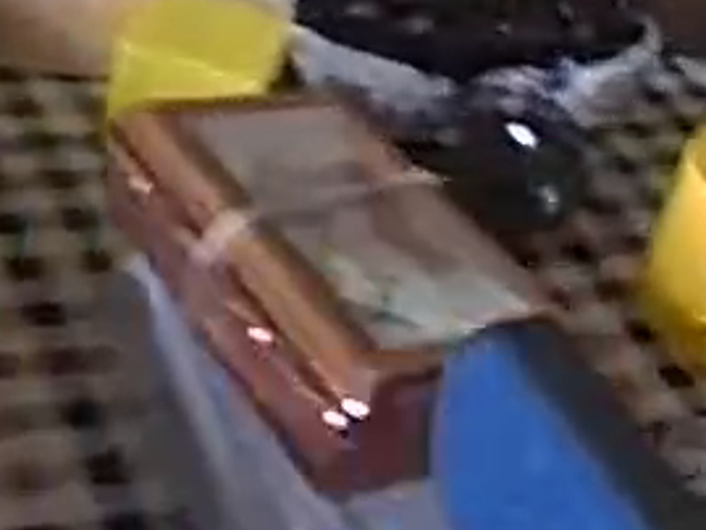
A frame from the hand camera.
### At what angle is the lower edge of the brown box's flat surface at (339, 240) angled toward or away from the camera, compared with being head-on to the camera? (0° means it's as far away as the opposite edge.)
Toward by 56 deg.

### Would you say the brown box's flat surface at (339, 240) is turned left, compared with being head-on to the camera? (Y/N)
N

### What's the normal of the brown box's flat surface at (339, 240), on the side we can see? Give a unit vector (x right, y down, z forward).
(0.24, -0.80, -0.55)

